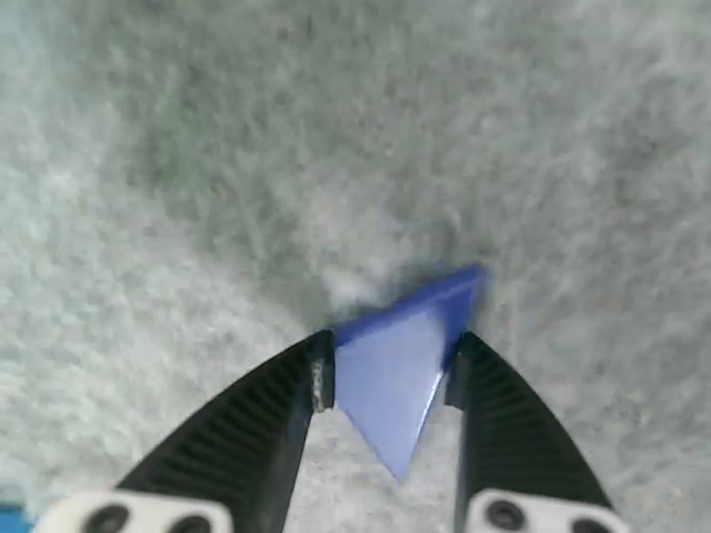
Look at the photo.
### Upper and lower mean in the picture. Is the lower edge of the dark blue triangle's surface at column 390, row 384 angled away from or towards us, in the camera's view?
Away.

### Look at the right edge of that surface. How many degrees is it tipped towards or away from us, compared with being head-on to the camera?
Towards by 5°.

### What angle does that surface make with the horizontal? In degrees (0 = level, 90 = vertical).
6°.

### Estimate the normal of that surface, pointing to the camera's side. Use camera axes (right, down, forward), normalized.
x=-0.12, y=0.47, z=-0.88

